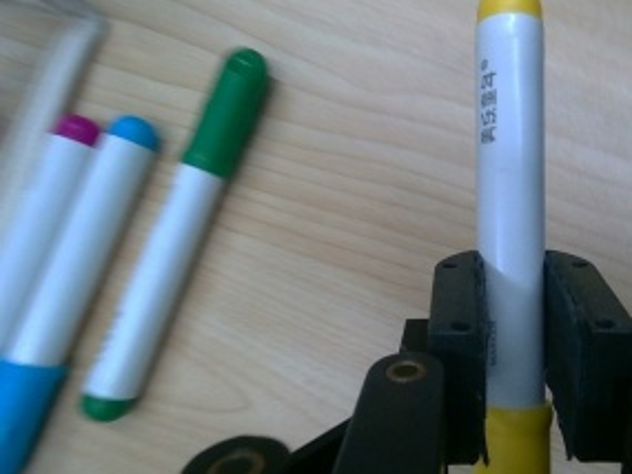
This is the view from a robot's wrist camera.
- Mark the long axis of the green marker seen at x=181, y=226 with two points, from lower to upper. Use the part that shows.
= x=101, y=419 and x=254, y=52
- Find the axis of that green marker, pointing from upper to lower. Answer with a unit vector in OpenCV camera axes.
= x=-0.35, y=0.94, z=-0.04
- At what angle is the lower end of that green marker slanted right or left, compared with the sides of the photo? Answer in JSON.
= {"direction": "left", "degrees": 23}
